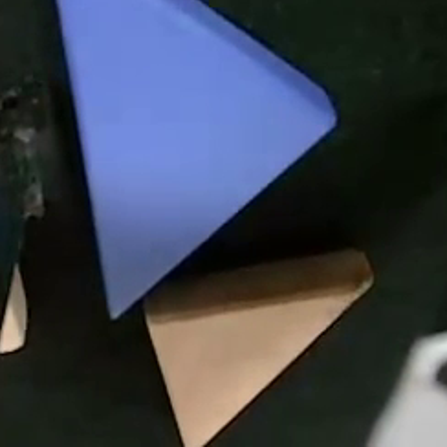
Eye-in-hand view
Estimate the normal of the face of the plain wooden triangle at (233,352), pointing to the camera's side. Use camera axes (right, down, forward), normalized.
[0.12, 0.66, -0.74]
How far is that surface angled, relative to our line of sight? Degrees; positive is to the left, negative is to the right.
-11
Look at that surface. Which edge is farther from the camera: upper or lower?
lower
